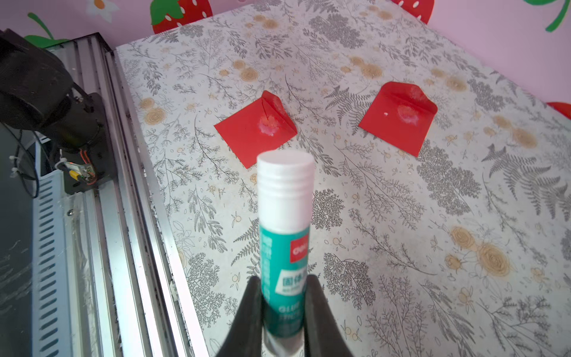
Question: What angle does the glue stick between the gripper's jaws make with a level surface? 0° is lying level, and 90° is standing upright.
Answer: 43 deg

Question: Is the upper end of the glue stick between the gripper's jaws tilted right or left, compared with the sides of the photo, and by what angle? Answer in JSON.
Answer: {"direction": "none", "degrees": 0}

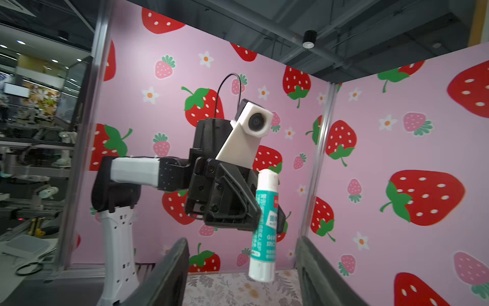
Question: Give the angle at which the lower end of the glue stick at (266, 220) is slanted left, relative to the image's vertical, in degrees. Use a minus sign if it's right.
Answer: 5

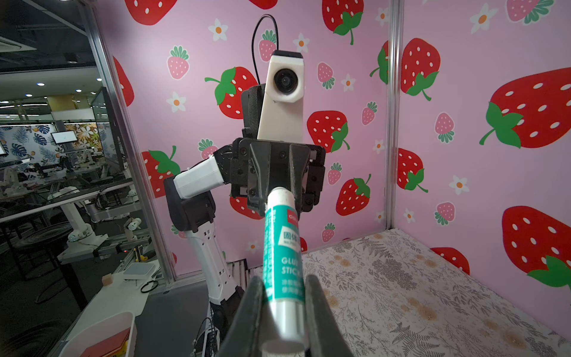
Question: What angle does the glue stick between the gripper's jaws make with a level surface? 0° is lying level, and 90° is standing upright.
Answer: 14 deg

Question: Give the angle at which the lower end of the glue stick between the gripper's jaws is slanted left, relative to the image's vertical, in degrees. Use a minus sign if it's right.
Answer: -2

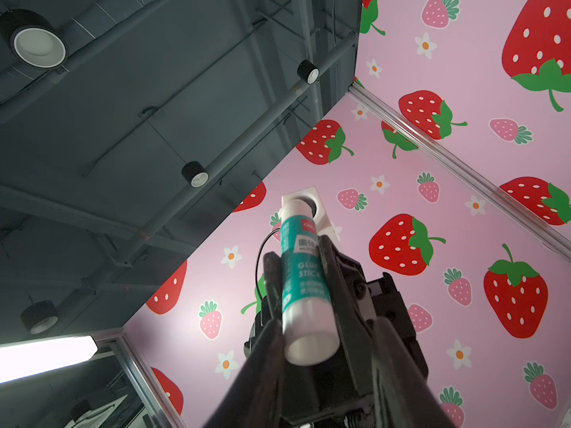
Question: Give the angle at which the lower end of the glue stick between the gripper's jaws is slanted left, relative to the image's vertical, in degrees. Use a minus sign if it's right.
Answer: -7

